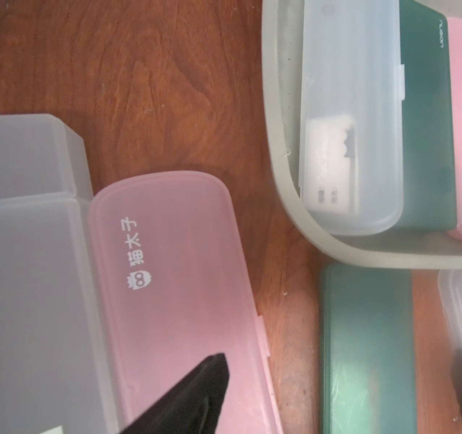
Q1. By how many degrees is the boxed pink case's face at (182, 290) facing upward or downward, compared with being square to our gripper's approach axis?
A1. Up by 36°.

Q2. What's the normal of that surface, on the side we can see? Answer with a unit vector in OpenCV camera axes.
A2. [0.00, -0.17, -0.98]

